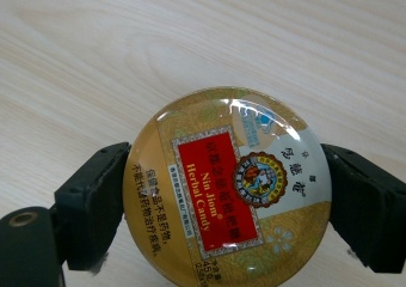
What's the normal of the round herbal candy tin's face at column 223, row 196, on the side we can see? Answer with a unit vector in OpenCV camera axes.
x=-0.01, y=-0.07, z=-1.00

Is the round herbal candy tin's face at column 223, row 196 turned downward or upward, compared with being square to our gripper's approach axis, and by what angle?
up by 22 degrees

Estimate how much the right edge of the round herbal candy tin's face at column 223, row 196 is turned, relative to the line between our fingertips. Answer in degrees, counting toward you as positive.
2

